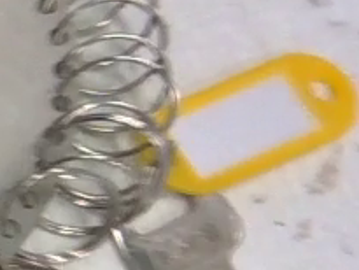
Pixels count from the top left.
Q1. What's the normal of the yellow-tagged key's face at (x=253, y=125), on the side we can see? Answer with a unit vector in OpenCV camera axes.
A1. [0.50, -0.25, -0.83]

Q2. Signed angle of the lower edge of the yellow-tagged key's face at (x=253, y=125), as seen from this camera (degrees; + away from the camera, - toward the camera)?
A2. -18

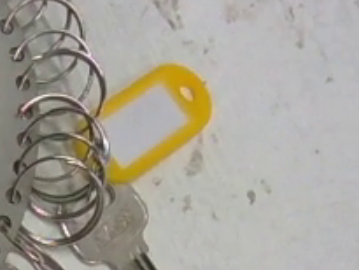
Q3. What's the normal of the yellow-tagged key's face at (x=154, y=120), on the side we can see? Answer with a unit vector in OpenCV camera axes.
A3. [0.55, -0.40, -0.74]

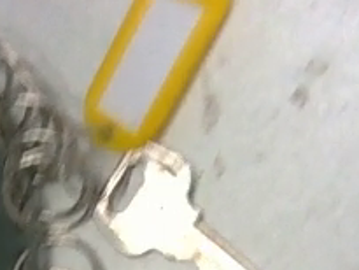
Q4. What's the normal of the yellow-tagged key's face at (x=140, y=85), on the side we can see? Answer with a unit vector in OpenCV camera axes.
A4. [-0.37, -0.18, -0.91]

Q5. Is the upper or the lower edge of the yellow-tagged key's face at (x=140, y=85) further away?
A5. Upper.

